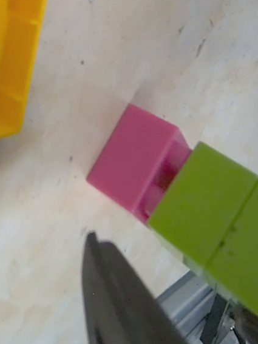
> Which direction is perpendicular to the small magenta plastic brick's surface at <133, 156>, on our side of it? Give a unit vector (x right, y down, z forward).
x=-0.25, y=-0.22, z=-0.94
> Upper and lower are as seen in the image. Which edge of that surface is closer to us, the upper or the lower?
the lower edge
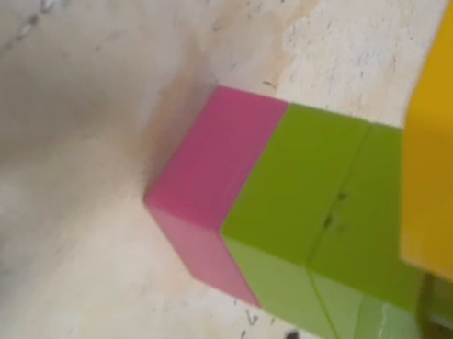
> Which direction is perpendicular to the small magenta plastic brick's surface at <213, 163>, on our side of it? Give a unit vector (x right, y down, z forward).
x=-0.31, y=-0.54, z=-0.78
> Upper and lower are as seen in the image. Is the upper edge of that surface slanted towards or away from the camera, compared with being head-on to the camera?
away from the camera
